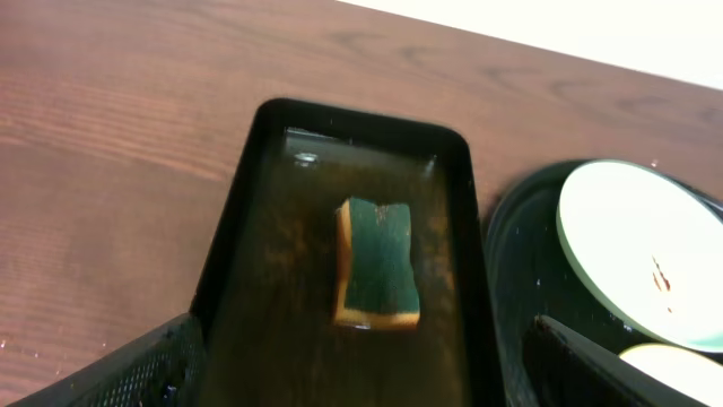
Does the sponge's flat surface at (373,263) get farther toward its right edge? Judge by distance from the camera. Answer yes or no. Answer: yes
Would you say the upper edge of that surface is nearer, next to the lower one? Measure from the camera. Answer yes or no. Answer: no
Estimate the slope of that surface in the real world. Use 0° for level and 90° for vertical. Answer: 1 degree
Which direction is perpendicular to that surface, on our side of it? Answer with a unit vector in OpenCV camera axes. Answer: [0.18, -0.56, -0.81]
